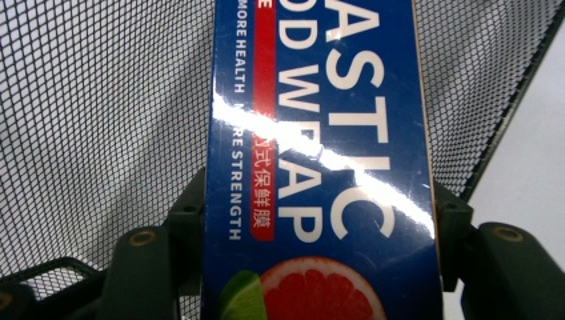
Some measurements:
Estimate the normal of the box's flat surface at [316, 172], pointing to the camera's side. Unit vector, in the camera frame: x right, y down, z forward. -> [0.03, -0.17, -0.98]
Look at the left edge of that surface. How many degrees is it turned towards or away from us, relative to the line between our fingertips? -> towards by 1 deg
